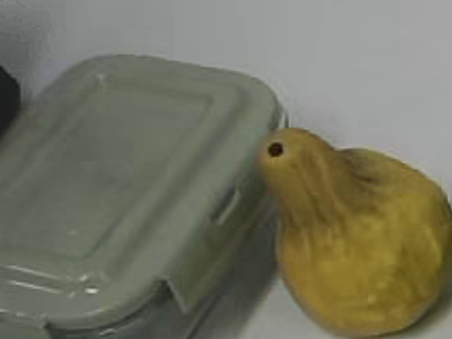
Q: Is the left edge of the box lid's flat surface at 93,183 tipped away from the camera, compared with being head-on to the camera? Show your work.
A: Normal (right, down, forward): [-0.25, -0.73, -0.64]
Result: yes
